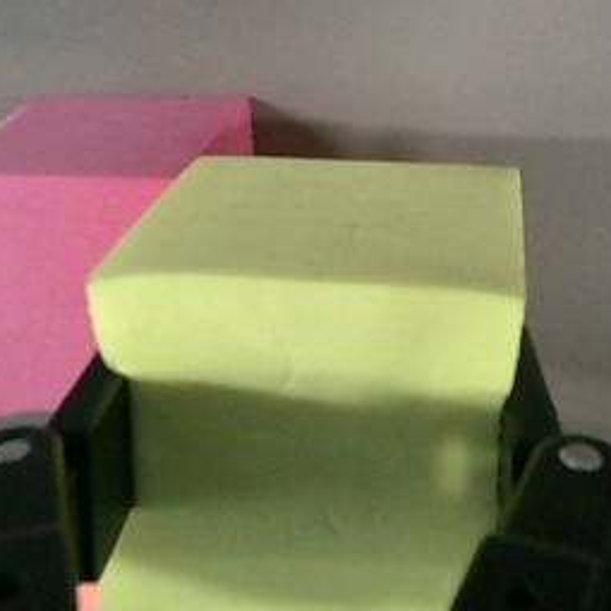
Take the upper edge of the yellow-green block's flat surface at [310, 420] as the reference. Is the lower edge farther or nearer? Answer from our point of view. farther
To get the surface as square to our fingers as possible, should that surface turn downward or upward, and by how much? turn it 6° up
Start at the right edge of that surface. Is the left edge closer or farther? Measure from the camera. farther
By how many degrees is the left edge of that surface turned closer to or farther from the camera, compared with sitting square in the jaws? 4° farther
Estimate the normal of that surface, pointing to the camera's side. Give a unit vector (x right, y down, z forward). x=-0.14, y=0.44, z=-0.88
